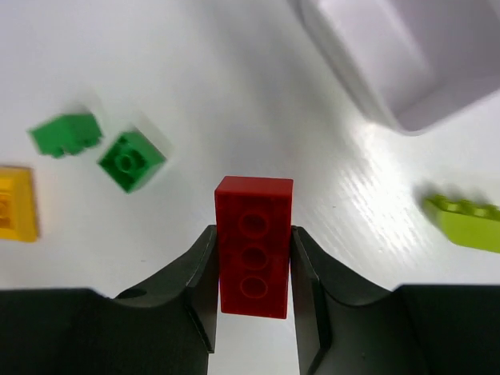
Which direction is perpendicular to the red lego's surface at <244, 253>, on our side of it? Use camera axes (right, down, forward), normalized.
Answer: [-0.18, 0.36, -0.92]
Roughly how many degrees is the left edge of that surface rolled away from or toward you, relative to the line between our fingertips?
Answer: away by 9 degrees
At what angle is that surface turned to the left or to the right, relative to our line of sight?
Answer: left by 13 degrees
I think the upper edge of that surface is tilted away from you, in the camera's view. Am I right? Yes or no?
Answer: no
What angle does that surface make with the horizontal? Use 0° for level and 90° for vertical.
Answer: 8 degrees
